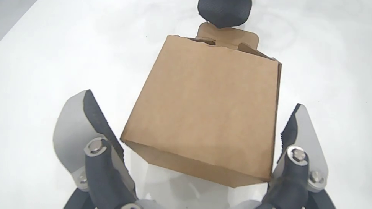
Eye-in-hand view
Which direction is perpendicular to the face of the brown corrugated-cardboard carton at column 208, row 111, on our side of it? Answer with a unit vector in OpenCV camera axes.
[0.00, -0.43, -0.90]
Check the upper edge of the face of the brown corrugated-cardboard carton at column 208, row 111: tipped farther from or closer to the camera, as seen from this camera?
farther
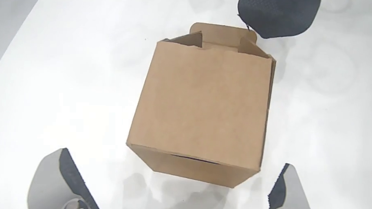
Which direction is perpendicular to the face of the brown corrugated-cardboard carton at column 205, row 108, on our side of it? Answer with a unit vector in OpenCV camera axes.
[-0.05, -0.50, -0.87]
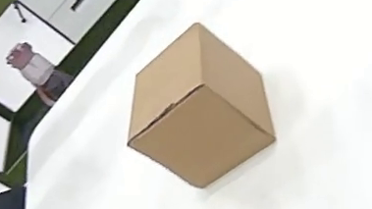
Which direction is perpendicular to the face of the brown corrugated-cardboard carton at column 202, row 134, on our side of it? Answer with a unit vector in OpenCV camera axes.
[0.00, 0.62, -0.79]
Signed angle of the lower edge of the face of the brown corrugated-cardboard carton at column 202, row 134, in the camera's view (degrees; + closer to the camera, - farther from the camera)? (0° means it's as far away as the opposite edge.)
-42
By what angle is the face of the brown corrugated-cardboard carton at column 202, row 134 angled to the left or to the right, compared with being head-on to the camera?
right by 2 deg
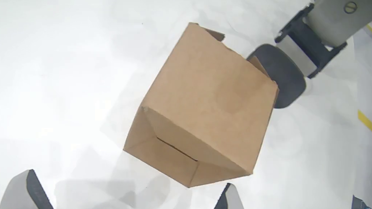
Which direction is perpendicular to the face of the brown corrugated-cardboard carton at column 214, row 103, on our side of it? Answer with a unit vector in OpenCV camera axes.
[0.43, -0.49, -0.76]
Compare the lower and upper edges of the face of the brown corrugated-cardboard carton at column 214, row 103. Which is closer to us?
lower
